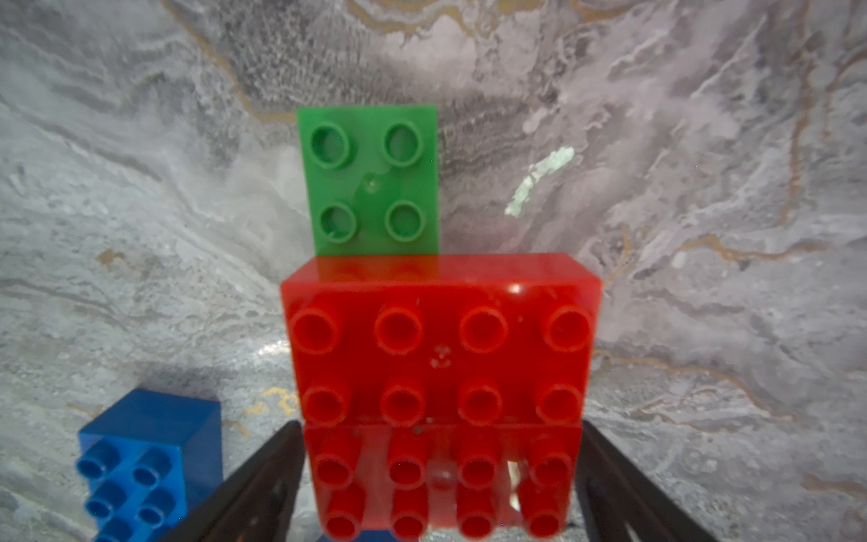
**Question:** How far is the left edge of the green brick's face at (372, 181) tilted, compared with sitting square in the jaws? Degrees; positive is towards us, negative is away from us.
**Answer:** -1

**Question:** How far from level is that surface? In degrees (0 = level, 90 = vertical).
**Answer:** 2°

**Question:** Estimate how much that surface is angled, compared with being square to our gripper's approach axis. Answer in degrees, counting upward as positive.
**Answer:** 10

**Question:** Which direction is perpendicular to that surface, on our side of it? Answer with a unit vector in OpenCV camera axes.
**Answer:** [-0.03, 0.29, -0.96]

